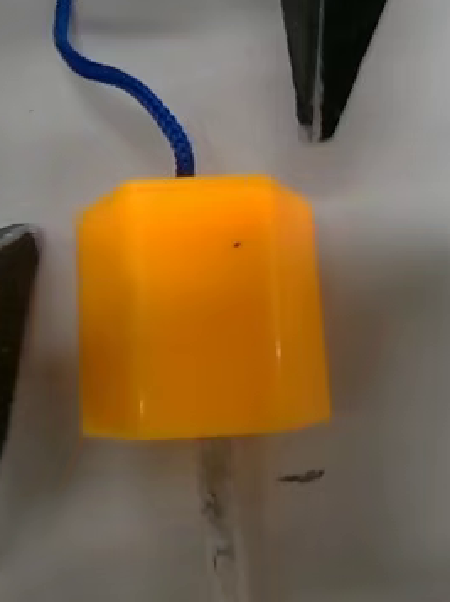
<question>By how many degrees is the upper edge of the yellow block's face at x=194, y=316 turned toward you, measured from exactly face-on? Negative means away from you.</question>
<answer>-4</answer>
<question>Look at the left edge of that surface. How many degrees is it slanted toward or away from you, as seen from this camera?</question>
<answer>1 deg toward.</answer>
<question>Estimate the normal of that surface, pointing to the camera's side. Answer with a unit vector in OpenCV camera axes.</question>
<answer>x=0.06, y=-0.09, z=-0.99</answer>
